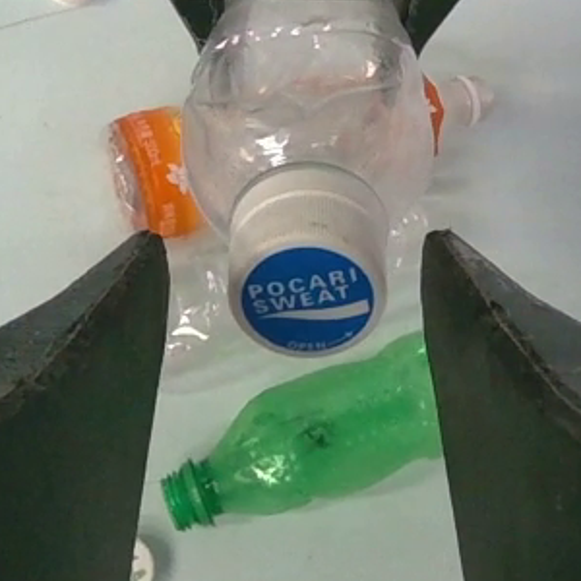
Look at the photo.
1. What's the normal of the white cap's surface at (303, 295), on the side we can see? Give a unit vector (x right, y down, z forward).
(-0.02, 0.59, -0.81)
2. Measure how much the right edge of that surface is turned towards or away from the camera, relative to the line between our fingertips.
0 degrees
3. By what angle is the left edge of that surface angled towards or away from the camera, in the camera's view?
1 degree away
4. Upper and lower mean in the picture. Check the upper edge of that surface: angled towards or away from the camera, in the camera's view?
Towards
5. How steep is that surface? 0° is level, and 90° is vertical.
50 degrees
